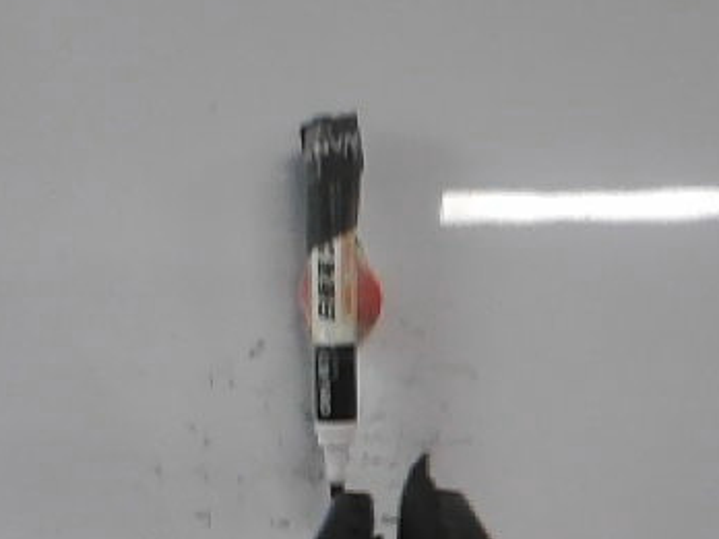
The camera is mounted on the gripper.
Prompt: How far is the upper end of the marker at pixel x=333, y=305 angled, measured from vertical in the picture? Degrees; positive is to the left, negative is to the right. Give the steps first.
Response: Ends: upper x=331, y=114; lower x=335, y=494
Result: 1

